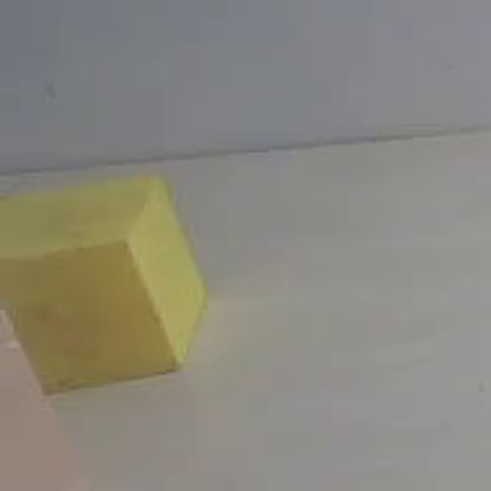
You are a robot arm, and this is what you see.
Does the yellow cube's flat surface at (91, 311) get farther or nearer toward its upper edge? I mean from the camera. nearer
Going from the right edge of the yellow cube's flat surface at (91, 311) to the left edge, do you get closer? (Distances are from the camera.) no
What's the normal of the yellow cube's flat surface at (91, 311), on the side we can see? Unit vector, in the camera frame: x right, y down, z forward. x=-0.18, y=0.46, z=-0.87
